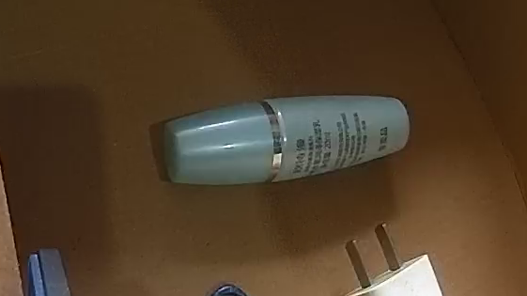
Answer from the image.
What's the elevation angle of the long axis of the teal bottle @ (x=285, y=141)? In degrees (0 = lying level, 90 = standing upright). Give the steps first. Ends: left (x=159, y=158); right (x=410, y=122)
Axis, right to left (right, down, forward): x=-0.92, y=0.12, z=-0.37
Up: x=0.32, y=-0.40, z=-0.86
Result: 1°.
